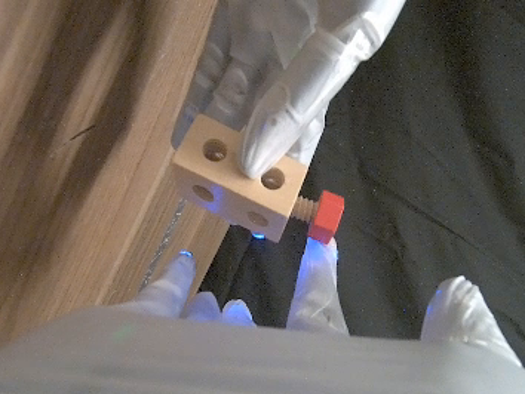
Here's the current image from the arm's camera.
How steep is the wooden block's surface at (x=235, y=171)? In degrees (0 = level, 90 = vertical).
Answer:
86°
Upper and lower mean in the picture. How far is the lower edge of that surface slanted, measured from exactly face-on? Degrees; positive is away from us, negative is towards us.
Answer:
-31
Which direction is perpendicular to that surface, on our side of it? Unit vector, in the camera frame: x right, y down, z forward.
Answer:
x=0.12, y=-0.45, z=-0.88
